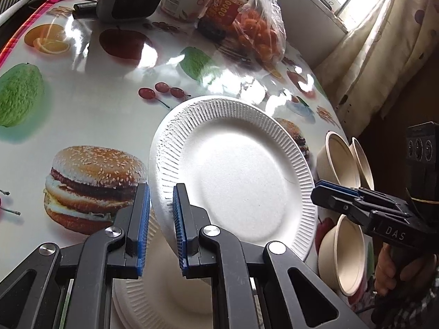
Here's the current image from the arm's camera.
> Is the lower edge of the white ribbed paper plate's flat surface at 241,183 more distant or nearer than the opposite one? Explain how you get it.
Normal (right, down, forward): [0.51, -0.35, -0.78]
Result: Nearer
